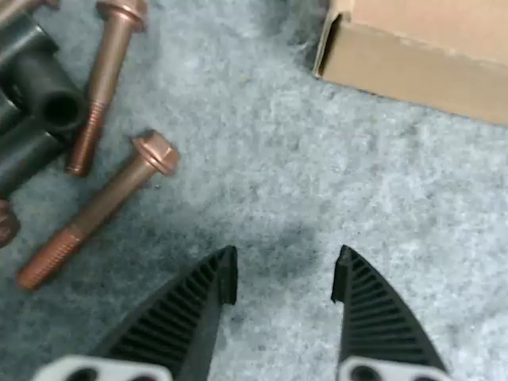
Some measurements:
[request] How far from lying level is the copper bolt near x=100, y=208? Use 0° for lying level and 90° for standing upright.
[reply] 3°.
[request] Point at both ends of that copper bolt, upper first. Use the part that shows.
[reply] x=167, y=141 and x=22, y=288
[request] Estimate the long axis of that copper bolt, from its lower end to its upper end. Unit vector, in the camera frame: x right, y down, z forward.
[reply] (0.69, -0.72, 0.05)
